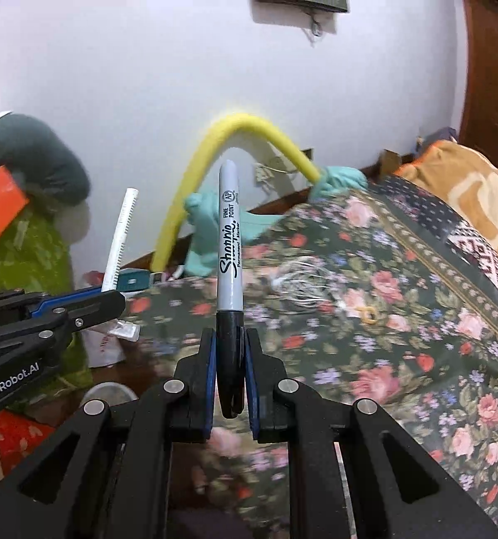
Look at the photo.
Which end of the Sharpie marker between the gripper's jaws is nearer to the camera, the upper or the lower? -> Lower.
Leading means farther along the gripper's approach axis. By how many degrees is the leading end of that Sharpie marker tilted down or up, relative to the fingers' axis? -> Up by 48°.
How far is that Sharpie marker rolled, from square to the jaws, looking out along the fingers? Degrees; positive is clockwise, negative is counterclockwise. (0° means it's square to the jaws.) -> 0
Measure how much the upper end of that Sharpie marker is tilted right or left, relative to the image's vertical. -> Left by 1°.
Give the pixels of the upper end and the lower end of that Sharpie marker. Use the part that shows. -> <228, 160> and <231, 418>
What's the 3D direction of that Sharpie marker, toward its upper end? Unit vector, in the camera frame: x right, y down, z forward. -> x=-0.05, y=-0.88, z=0.47
